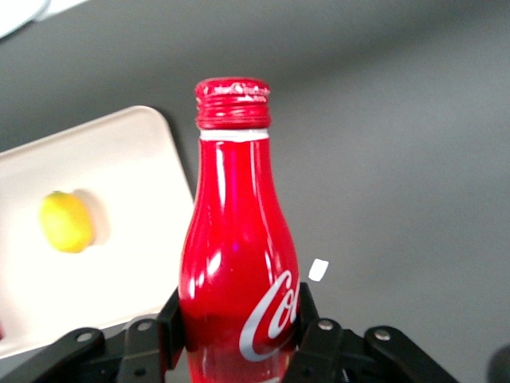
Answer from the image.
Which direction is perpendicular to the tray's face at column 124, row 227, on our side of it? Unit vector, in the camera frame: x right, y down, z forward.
[-0.05, 0.07, -1.00]
